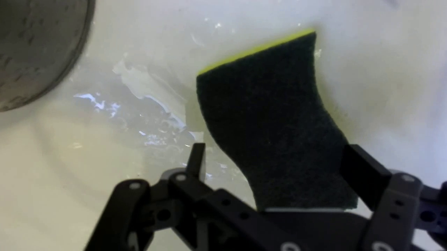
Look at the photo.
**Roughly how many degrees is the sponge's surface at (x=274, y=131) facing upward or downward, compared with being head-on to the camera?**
downward by 19°

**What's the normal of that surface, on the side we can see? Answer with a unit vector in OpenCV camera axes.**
(-0.07, 0.30, -0.95)

